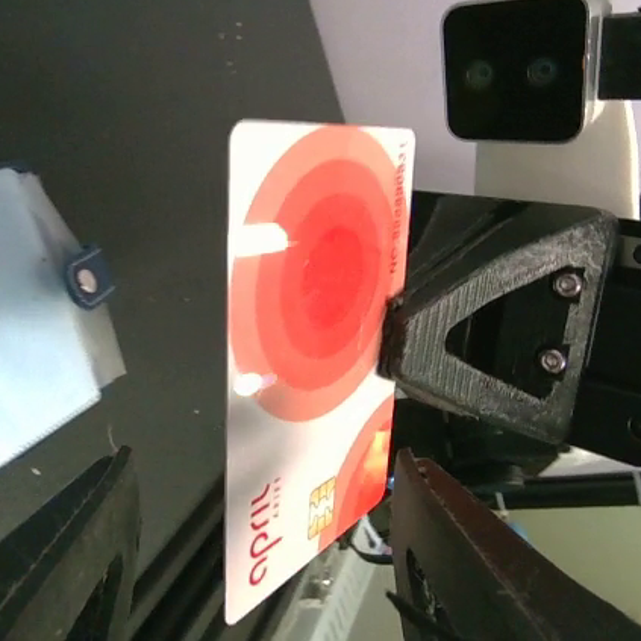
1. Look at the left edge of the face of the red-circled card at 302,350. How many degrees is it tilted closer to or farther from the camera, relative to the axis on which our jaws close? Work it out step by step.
Normal (right, down, forward): (0.80, 0.22, -0.55)
Line between the fingertips: (1.00, 0.00, 0.08)
Result: 49 degrees closer to the camera
